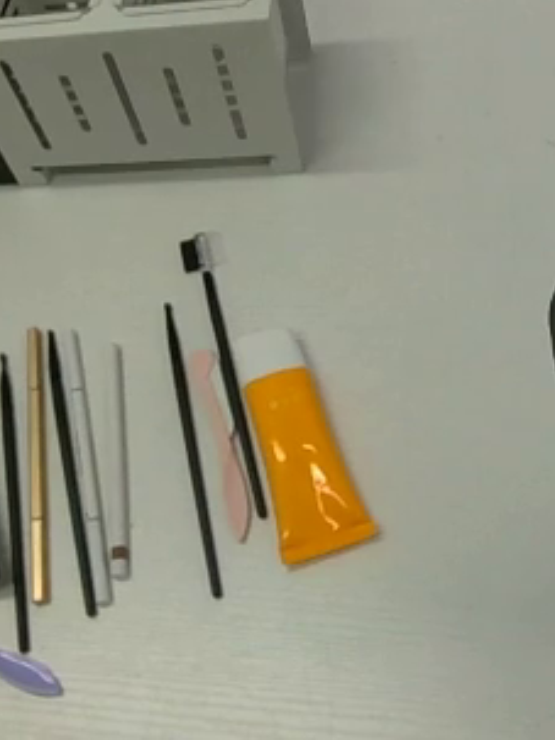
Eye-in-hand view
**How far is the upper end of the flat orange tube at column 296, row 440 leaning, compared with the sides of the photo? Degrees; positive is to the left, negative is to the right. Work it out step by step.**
Ends: upper column 261, row 333; lower column 333, row 554
Result: 18

